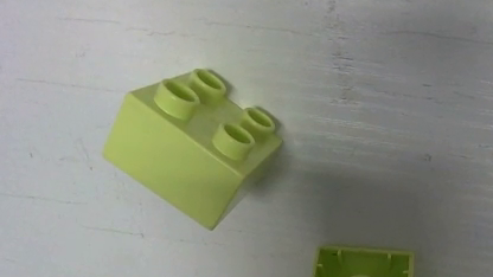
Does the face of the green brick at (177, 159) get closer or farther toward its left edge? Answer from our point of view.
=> Farther.
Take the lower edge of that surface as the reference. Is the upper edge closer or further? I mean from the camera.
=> Closer.
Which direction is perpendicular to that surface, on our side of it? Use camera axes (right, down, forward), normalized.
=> (-0.35, 0.25, -0.90)
